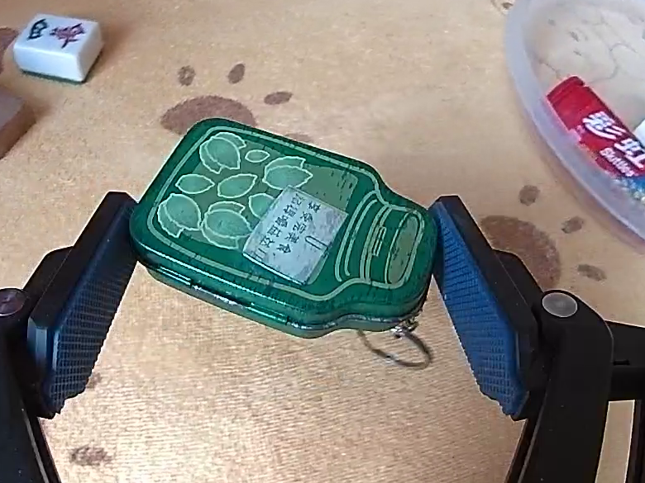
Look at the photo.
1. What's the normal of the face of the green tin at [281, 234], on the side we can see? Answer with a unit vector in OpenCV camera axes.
[0.13, -0.43, -0.89]
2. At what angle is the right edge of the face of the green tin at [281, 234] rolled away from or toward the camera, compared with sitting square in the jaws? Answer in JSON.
{"direction": "away", "degrees": 3}
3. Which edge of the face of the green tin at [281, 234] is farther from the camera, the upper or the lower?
Upper.
